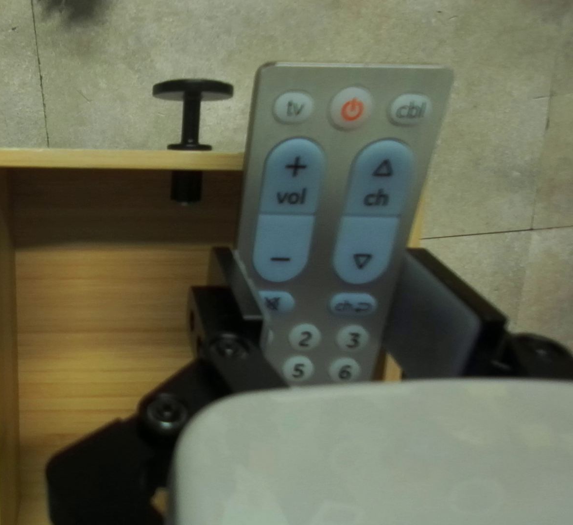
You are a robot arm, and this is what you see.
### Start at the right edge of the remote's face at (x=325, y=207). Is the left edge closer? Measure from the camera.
Yes

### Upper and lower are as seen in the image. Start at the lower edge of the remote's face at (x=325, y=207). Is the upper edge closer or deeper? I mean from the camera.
Closer

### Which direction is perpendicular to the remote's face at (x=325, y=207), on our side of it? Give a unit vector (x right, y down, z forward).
x=0.27, y=0.42, z=-0.87

